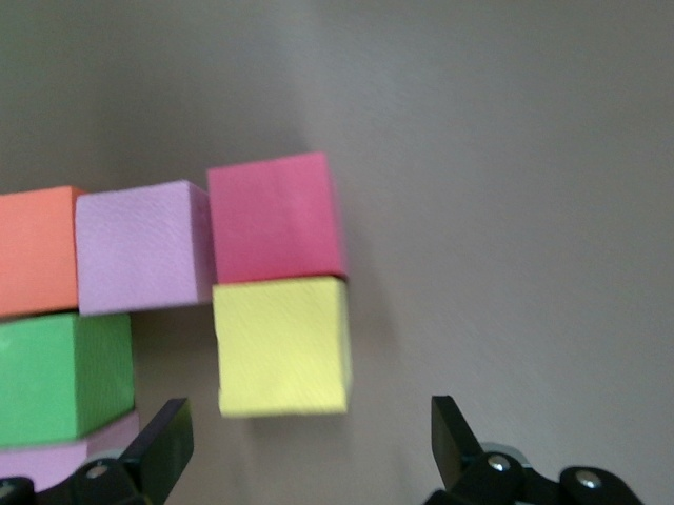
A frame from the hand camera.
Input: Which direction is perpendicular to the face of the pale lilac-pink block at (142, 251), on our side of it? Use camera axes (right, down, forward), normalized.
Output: x=-0.08, y=-0.09, z=-0.99
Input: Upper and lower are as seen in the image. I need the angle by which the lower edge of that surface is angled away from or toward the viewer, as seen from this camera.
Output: toward the viewer by 6°
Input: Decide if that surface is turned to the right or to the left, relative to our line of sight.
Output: to the left
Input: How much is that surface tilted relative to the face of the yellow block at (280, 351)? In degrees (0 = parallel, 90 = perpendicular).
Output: 2°
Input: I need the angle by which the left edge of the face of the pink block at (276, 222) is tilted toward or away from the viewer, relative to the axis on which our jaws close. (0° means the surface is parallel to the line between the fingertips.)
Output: away from the viewer by 5°
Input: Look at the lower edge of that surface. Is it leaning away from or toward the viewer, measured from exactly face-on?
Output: toward the viewer
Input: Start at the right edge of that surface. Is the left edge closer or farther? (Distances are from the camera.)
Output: farther
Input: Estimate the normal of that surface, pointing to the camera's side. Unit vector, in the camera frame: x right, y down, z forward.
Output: x=-0.08, y=-0.11, z=-0.99
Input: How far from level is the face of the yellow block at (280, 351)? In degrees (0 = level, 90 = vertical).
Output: 2°
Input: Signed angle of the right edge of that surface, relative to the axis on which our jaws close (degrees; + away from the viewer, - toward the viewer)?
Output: -3
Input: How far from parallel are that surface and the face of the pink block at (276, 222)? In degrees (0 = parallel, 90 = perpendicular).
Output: 1°
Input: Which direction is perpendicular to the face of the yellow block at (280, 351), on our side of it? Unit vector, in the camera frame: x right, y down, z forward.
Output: x=-0.06, y=-0.12, z=-0.99
